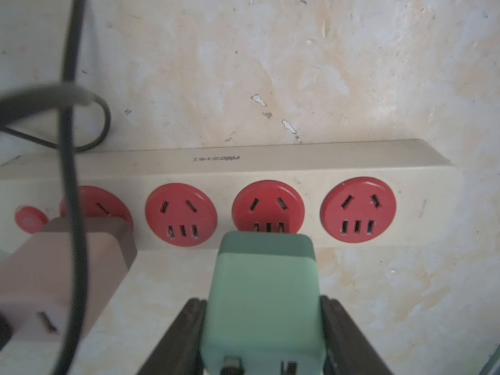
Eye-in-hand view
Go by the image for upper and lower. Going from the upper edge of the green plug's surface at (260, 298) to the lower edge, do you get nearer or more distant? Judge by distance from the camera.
Nearer.

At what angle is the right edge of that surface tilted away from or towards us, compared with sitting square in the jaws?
2 deg away.

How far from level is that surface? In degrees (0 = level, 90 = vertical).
80 deg.

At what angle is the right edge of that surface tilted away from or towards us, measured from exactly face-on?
3 deg away.

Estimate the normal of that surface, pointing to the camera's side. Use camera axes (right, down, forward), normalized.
x=0.03, y=-0.74, z=-0.67

